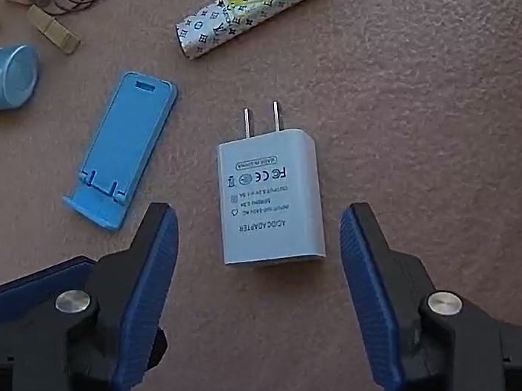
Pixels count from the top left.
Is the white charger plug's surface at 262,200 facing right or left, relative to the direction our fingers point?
Left.

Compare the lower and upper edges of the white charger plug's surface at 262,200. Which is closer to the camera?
The lower edge.

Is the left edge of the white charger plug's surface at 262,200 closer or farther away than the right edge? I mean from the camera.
Farther away.

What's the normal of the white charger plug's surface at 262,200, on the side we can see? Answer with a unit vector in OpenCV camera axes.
x=-0.39, y=-0.17, z=-0.91

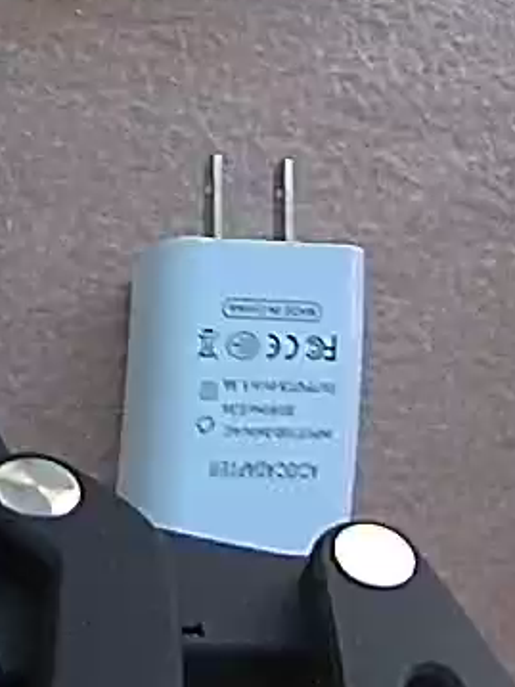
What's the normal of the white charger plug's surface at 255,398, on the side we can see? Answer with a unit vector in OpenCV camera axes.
x=0.36, y=-0.17, z=-0.92

